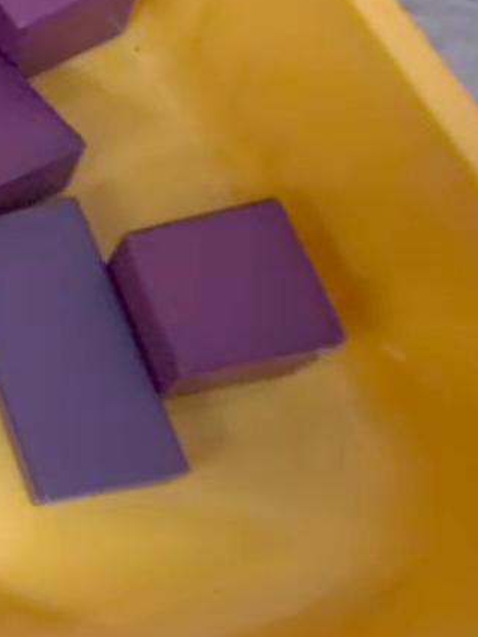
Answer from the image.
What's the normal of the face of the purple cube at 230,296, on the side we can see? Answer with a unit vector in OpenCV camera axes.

x=0.22, y=-0.23, z=-0.95

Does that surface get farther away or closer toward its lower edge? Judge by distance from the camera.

closer

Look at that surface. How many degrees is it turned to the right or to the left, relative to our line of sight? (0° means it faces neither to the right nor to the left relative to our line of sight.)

right by 13°

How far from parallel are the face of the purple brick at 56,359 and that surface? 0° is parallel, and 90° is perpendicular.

1°

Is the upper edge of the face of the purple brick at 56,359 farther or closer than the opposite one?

farther

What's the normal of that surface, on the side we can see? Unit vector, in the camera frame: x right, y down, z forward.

x=0.21, y=-0.25, z=-0.95

